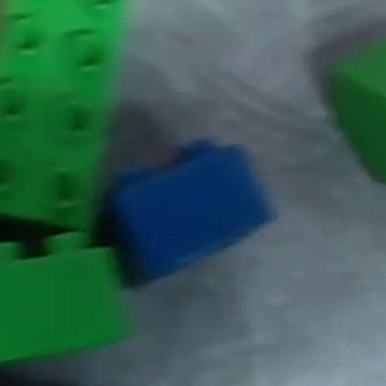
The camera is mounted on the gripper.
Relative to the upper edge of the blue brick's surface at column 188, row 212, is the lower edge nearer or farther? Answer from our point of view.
nearer
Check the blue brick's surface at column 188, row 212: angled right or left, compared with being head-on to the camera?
right
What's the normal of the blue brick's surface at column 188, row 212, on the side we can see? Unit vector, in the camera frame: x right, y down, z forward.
(0.23, -0.21, -0.95)
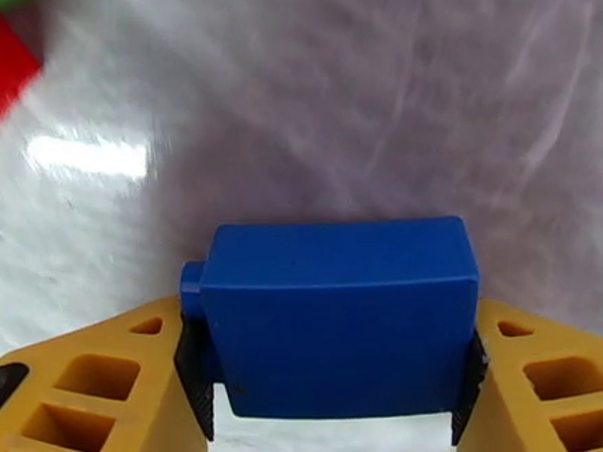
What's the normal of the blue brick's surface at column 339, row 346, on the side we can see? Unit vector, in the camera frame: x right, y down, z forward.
(-0.08, 0.54, -0.84)
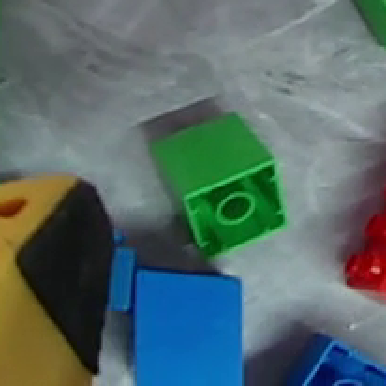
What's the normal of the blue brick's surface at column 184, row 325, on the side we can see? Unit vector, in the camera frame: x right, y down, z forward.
(0.15, -0.05, -0.99)
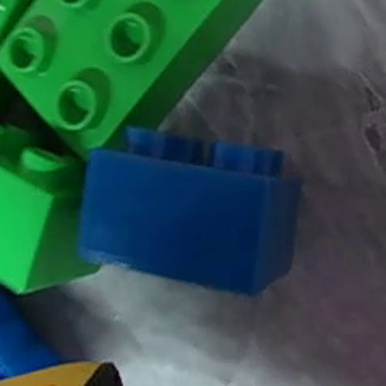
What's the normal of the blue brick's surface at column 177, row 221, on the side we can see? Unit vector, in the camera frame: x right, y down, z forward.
(-0.31, 0.04, -0.95)
